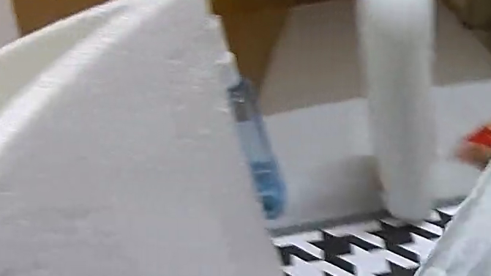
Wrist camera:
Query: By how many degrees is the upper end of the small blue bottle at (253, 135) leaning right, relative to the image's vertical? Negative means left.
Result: -17
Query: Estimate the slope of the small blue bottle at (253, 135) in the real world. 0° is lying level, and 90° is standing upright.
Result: 86 deg
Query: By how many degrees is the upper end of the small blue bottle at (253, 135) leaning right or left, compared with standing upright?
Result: left by 1 deg
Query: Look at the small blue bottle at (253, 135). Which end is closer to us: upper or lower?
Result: upper
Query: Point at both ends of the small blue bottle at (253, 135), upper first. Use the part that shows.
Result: (230, 52) and (281, 216)
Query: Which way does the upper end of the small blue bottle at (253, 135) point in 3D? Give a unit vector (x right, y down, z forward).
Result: [-0.31, -0.86, -0.41]
